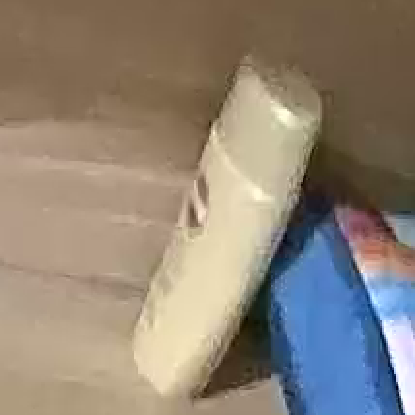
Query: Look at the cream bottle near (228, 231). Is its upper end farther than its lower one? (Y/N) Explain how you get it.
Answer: Ends: upper (289, 67); lower (157, 391)
Axis, lower to upper (right, down, forward): x=0.33, y=-0.80, z=-0.50
Result: N
